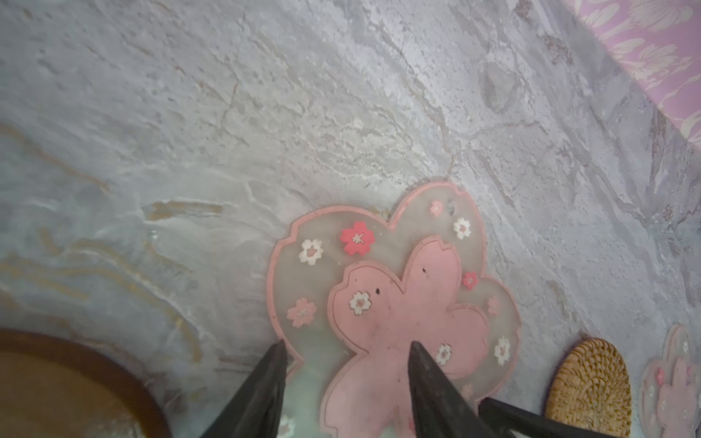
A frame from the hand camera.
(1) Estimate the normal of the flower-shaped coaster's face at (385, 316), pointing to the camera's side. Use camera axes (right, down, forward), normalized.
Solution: x=0.40, y=-0.02, z=-0.92
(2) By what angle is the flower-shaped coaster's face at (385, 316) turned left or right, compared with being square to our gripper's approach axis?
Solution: 26° right
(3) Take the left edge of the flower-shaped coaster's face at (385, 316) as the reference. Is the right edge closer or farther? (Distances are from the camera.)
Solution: Farther
